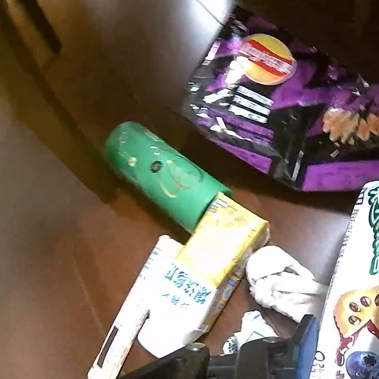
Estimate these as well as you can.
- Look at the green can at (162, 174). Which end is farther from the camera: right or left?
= the left end
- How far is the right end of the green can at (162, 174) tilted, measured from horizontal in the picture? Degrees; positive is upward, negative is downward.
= -40
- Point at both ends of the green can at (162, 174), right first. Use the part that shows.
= (215, 217) and (111, 130)
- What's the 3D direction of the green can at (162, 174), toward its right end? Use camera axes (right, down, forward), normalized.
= (0.68, 0.53, -0.51)
